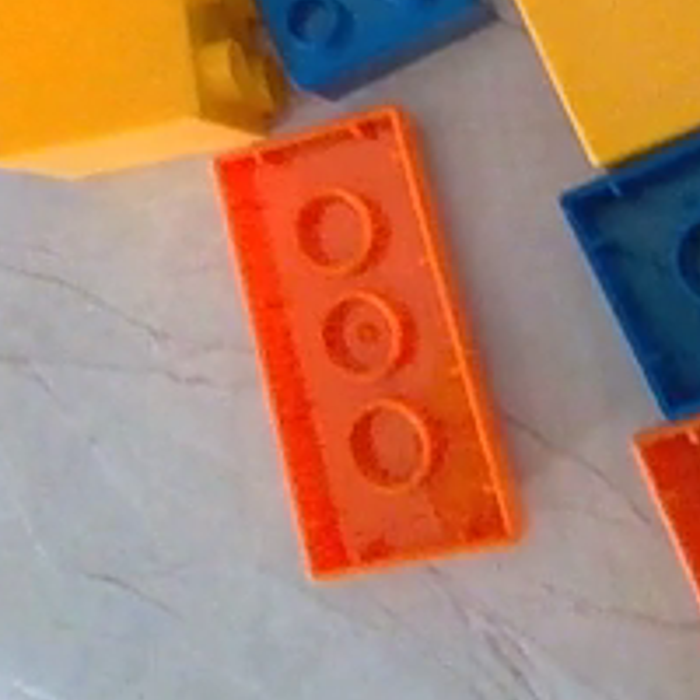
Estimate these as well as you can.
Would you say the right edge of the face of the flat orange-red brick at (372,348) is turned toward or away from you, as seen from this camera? Toward me
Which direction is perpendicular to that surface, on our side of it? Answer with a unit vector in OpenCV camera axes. (-0.29, -0.01, -0.96)
